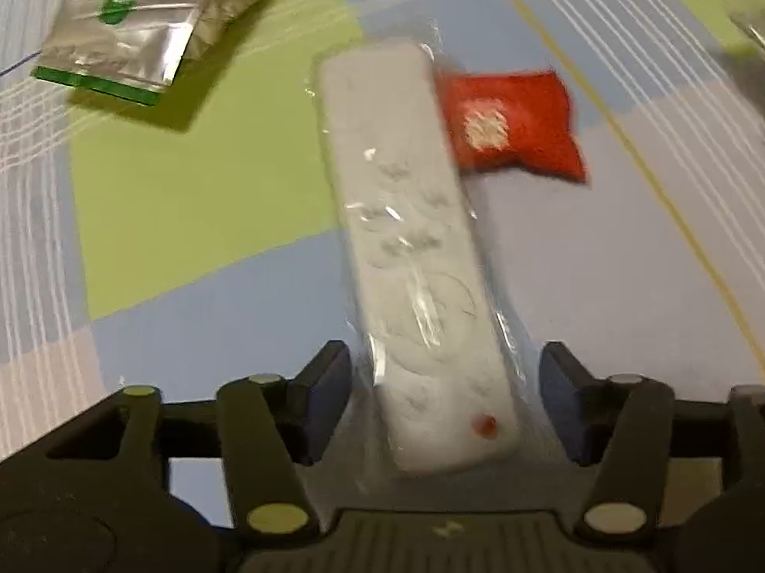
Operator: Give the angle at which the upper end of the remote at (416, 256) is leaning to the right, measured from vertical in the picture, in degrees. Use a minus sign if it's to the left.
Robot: -13
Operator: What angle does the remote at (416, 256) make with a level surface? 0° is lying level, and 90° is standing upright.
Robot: 1 degree
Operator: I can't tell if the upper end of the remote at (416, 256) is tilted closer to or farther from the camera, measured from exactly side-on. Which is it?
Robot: farther from the camera
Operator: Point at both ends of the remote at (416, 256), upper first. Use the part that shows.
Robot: (369, 44) and (466, 466)
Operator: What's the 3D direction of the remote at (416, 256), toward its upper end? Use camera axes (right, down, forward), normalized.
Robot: [-0.19, -0.93, 0.30]
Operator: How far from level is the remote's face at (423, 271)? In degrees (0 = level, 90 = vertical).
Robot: 2 degrees
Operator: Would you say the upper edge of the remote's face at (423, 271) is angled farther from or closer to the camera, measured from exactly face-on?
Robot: farther from the camera
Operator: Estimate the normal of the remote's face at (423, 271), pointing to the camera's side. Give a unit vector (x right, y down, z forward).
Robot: [-0.11, -0.28, -0.95]
